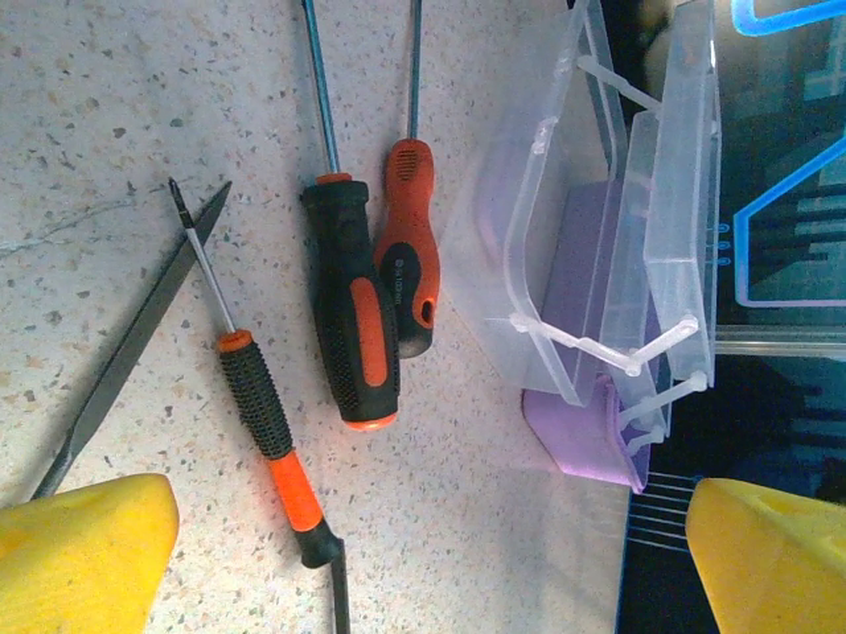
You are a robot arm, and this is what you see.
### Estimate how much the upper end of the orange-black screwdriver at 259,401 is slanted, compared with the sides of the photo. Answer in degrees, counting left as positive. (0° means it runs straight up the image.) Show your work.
Ends: upper 170,179; lower 352,630
Result: 22

